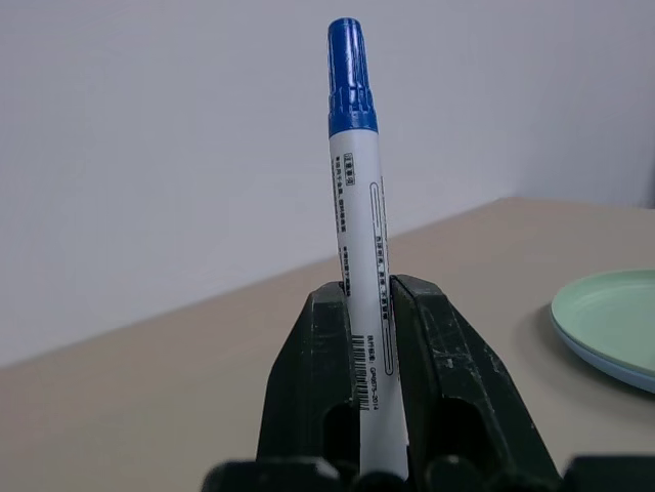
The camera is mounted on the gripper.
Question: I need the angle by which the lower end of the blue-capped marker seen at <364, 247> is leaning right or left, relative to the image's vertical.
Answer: 5 degrees right

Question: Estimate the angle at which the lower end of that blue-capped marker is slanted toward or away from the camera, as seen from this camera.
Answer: 6 degrees toward the camera

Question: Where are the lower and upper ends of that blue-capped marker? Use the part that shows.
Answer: <385, 479> and <342, 18>

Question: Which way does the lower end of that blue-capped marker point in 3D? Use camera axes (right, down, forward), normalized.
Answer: [0.09, 0.99, -0.09]

